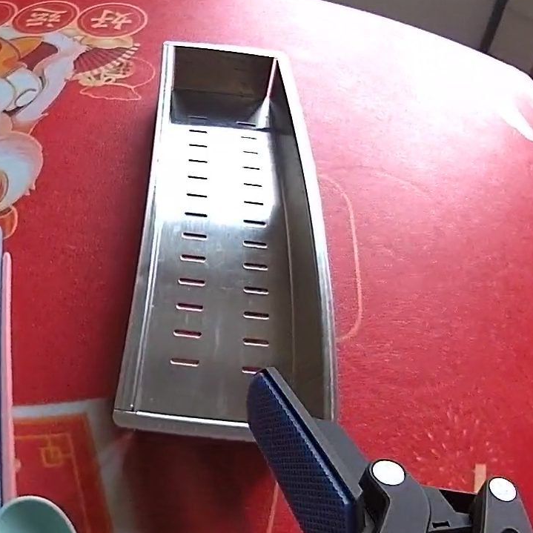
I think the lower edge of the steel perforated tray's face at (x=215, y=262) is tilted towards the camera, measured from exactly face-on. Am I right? Yep.
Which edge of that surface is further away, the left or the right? Right.
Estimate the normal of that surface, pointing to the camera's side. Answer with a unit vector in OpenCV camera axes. x=0.25, y=-0.54, z=-0.80
